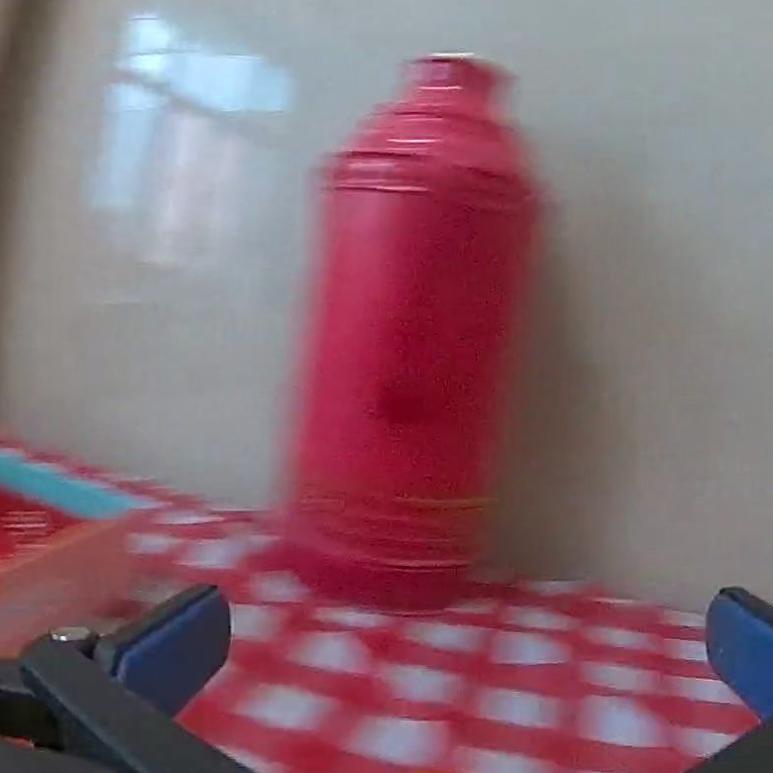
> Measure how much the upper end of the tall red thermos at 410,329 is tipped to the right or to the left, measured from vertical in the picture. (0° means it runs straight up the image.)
8° right.
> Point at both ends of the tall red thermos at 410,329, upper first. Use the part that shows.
451,52 and 375,609
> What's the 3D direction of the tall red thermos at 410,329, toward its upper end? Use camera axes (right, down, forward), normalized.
x=0.13, y=-0.99, z=-0.10
